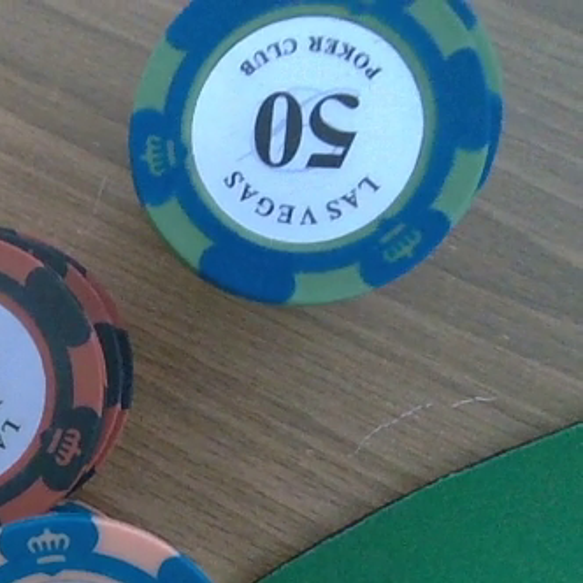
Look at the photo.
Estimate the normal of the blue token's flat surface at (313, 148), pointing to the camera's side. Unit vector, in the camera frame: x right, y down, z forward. (0.24, -0.12, -0.96)
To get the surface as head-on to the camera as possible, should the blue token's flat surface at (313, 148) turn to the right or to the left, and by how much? Turn it left by 15 degrees
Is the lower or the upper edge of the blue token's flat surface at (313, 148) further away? Upper
